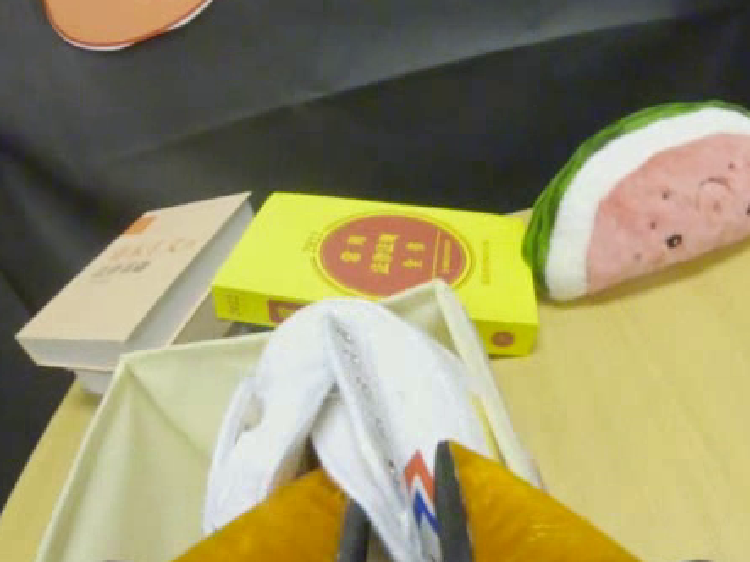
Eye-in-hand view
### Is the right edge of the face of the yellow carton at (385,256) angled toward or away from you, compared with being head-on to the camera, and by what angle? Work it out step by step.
Normal (right, down, forward): [0.01, -0.77, -0.64]
Result: 2° away.

